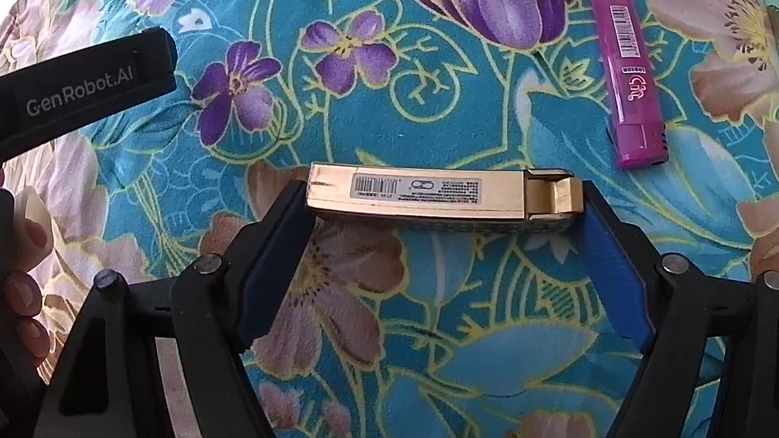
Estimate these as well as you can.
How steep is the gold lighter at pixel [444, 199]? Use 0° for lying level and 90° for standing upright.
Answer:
1 deg
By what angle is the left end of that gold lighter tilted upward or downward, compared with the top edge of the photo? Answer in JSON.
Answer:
{"direction": "up", "degrees": 3}
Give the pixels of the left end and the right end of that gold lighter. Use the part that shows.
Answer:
[306, 186] and [583, 203]
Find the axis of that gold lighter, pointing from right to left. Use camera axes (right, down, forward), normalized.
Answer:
x=-0.98, y=-0.09, z=0.18
